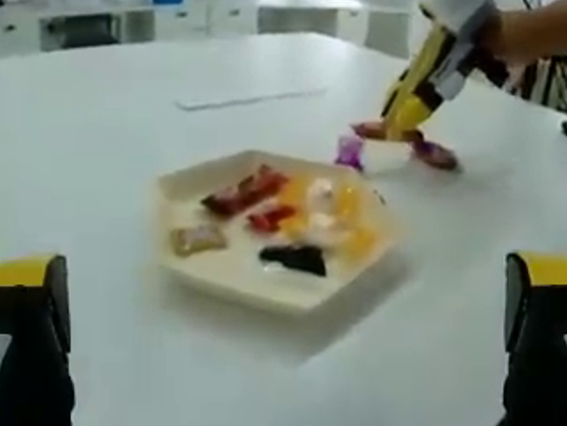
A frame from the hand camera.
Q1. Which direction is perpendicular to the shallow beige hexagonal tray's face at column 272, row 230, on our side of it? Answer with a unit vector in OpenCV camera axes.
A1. x=0.00, y=-0.74, z=-0.68

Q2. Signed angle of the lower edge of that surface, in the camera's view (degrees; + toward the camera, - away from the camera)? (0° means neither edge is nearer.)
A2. 45

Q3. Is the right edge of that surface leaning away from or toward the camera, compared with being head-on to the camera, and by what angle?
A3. 1 deg toward

